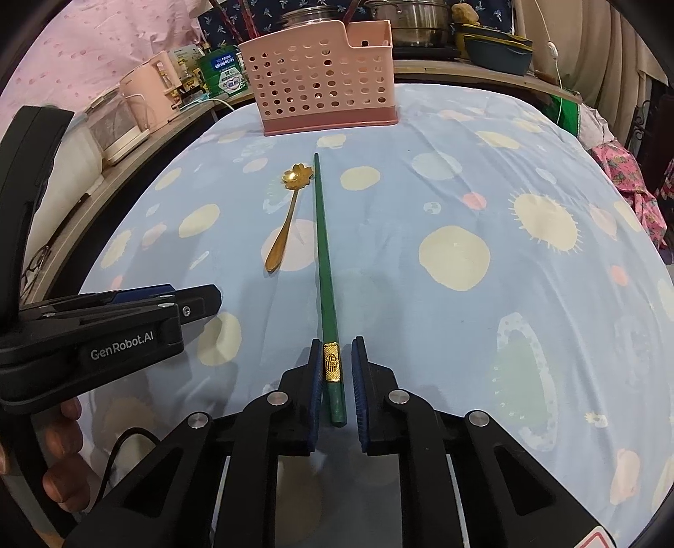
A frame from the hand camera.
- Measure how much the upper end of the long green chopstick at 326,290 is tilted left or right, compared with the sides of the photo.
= 5° left
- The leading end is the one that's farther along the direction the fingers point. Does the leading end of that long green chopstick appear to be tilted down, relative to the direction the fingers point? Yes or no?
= No
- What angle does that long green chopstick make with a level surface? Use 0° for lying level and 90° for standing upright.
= 1°
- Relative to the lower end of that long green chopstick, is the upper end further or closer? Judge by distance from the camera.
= Further
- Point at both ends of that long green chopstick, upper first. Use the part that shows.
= 316,153 and 338,427
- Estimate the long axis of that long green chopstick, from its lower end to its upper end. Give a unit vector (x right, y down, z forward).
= [-0.09, -0.77, 0.63]
